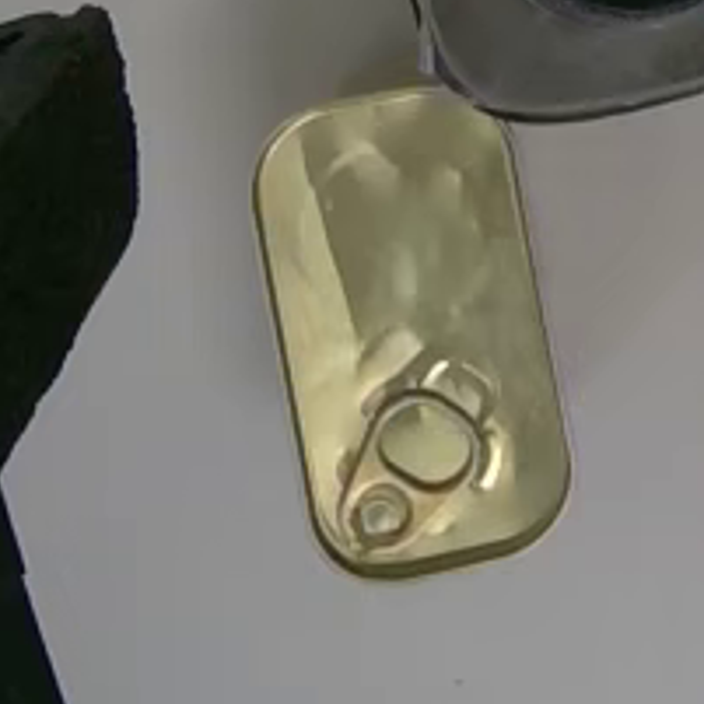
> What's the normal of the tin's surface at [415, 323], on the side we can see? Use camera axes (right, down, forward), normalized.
(-0.08, 0.24, -0.97)
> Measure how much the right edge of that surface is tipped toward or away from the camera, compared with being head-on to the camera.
Toward the camera by 2°
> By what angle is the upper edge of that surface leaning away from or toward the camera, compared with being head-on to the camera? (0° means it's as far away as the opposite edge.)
Toward the camera by 13°
